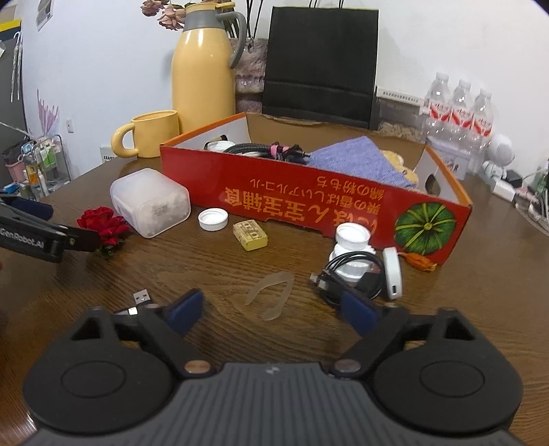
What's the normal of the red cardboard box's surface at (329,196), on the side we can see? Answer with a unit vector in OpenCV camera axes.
(-0.34, 0.55, -0.77)
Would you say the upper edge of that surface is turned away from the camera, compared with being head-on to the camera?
no
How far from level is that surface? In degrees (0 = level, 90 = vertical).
88 degrees
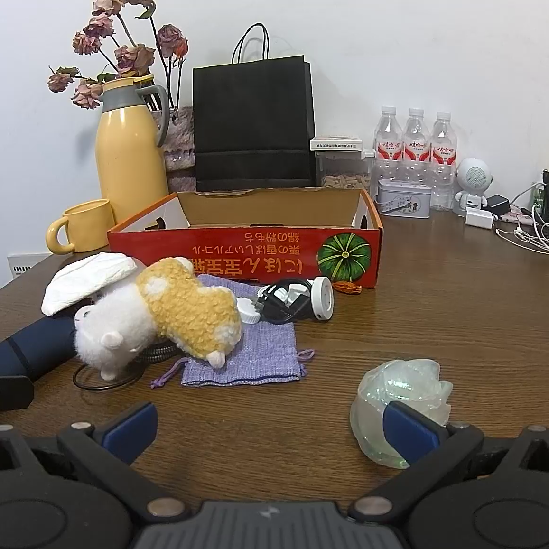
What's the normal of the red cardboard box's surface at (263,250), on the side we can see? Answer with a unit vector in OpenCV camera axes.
(-0.15, 0.45, -0.88)
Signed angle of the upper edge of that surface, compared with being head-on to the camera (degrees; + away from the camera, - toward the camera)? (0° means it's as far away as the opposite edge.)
-23
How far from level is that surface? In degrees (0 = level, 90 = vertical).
88 degrees
